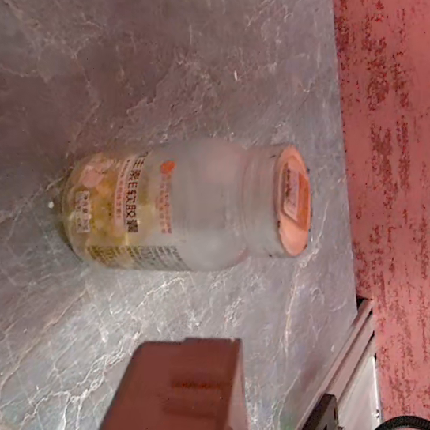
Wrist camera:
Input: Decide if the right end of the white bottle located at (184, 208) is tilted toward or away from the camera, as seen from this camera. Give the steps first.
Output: Ends: right (310, 205); left (61, 211)
Axis, left to right (right, down, forward): x=0.93, y=-0.02, z=-0.37
Result: Toward the camera
